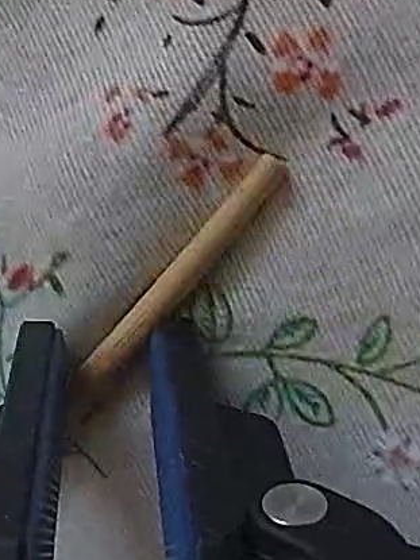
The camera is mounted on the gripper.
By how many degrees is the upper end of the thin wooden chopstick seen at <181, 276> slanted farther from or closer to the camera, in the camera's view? closer by 18°
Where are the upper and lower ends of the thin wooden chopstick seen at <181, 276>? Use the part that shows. <280, 160> and <80, 389>
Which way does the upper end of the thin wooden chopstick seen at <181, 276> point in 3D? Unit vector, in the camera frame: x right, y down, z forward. (0.64, -0.72, -0.28)
